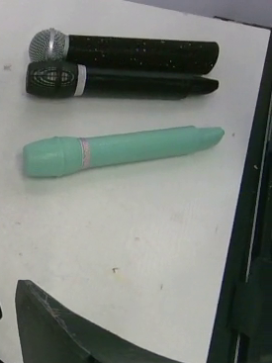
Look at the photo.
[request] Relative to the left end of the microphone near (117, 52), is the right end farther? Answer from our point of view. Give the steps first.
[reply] Ends: right (216, 62); left (29, 44)
Axis, left to right (right, down, forward): (0.93, 0.14, 0.34)
Result: yes
